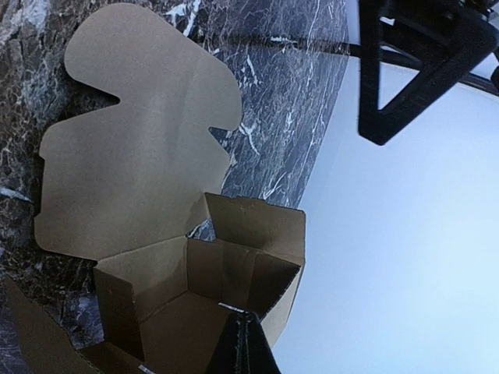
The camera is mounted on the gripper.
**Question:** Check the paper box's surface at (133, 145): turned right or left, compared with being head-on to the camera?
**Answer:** Right

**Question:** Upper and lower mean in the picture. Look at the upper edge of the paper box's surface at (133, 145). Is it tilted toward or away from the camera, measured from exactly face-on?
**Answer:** Toward

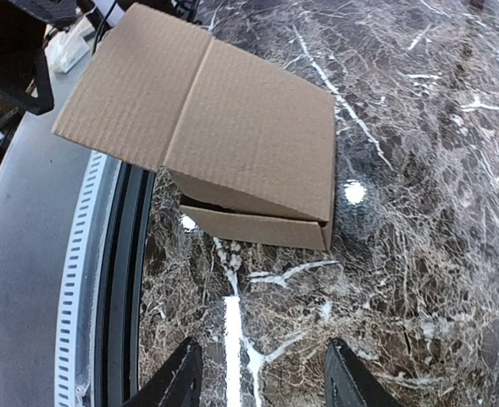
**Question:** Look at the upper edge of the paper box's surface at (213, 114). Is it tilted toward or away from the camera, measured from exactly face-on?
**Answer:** Away

